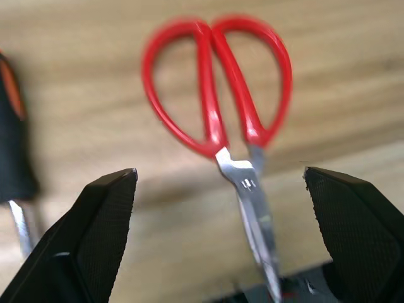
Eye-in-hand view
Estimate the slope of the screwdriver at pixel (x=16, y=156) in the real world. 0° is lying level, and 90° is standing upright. 7°
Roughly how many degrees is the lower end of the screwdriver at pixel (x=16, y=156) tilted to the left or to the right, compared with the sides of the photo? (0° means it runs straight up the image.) 7° right
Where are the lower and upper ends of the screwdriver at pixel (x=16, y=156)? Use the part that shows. (x=28, y=256) and (x=4, y=51)
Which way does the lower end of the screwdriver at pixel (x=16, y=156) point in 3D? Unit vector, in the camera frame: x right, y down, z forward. [0.15, 0.99, -0.04]
